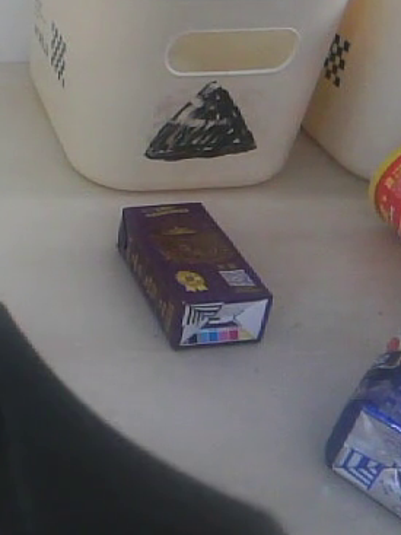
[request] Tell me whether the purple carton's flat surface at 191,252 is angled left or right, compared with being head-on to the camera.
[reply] Right.
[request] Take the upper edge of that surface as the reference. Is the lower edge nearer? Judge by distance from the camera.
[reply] Yes.
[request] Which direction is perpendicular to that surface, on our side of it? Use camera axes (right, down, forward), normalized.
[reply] (0.13, -0.81, -0.57)
